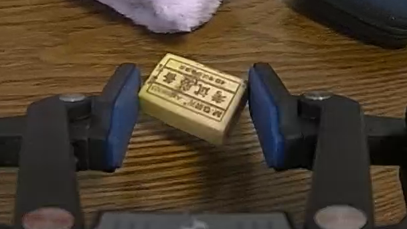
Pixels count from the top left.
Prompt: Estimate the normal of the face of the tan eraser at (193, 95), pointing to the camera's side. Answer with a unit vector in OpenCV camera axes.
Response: x=0.01, y=-0.58, z=-0.82

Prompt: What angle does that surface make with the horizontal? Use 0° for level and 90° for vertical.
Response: 5 deg.

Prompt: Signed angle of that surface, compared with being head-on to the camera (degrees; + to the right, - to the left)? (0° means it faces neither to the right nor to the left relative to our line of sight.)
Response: -1

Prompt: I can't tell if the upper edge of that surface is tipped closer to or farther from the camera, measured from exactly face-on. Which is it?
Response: Farther from the camera.

